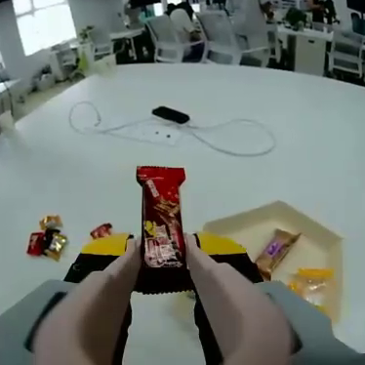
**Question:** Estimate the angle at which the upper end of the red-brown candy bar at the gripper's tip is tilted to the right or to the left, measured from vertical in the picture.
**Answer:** 4 degrees to the left

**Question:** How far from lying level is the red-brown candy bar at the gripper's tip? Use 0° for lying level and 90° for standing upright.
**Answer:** 8 degrees

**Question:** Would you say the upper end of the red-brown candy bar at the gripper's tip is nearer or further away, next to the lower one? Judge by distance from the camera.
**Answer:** Further away

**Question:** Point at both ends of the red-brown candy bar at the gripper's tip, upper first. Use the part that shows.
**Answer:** column 158, row 165 and column 167, row 292

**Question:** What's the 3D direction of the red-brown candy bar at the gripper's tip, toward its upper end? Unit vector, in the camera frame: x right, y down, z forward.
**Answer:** [-0.12, -0.81, 0.58]

